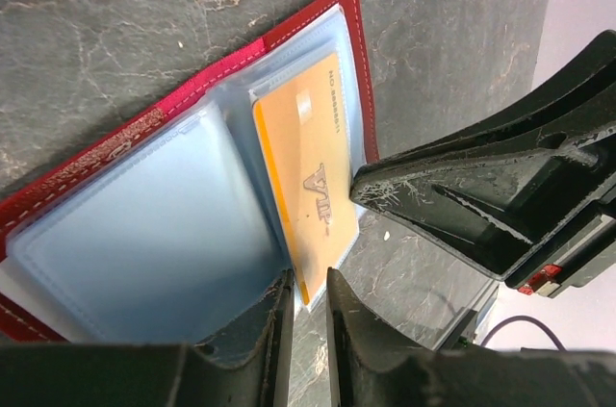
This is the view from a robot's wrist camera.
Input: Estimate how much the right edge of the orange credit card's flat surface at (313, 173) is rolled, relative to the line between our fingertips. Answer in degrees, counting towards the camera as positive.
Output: -56
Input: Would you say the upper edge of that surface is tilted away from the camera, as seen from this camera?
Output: no
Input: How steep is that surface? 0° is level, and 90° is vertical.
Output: 4°
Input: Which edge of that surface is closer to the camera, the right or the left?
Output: left
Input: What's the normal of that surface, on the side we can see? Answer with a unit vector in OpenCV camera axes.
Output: (0.83, 0.17, -0.54)
